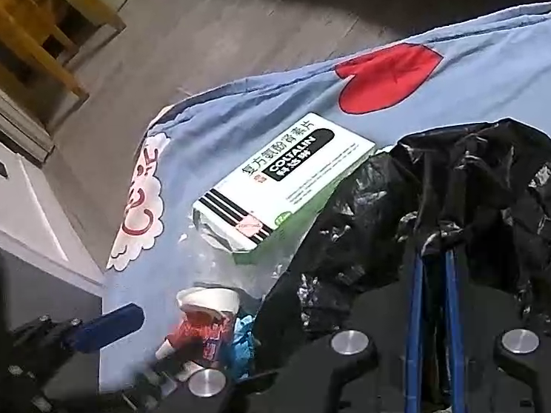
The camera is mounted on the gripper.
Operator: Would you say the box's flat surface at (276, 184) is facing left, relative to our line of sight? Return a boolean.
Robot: true
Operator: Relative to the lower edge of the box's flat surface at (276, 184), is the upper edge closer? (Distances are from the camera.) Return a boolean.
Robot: false
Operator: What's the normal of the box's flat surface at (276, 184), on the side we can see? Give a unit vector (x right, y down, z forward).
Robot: [-0.23, -0.68, -0.70]
